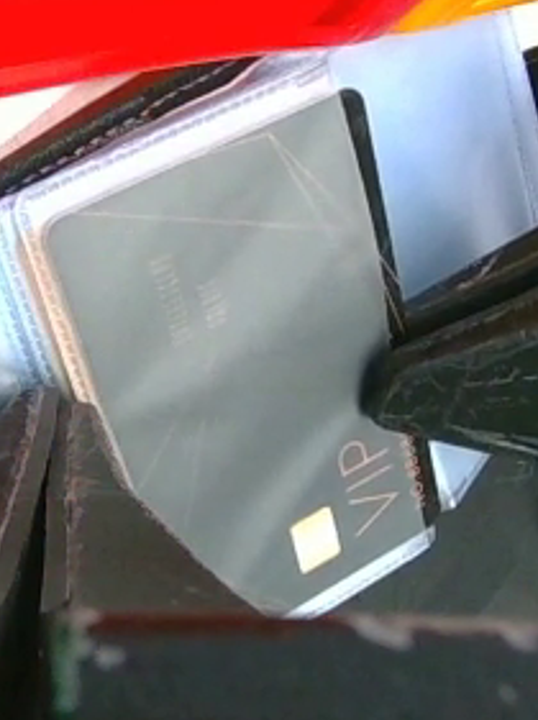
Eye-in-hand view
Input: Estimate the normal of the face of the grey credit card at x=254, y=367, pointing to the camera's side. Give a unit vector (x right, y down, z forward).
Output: x=0.62, y=0.22, z=-0.75
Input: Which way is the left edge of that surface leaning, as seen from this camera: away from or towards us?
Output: towards
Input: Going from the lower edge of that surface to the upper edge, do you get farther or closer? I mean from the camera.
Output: closer
